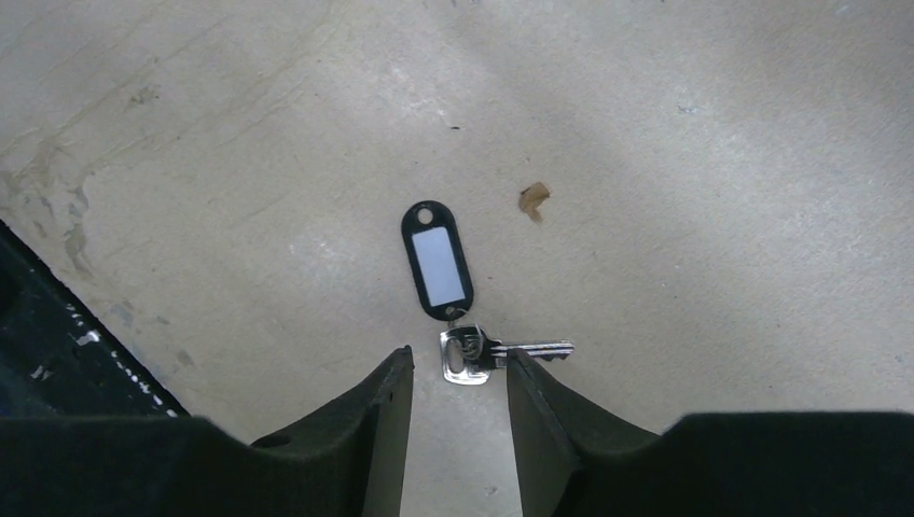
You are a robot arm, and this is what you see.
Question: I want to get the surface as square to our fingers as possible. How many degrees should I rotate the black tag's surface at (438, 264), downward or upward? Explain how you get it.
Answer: Normal (right, down, forward): x=-0.16, y=0.05, z=-0.99
Fingers: x=0.01, y=-0.72, z=0.70
Result: Turn it 43° down

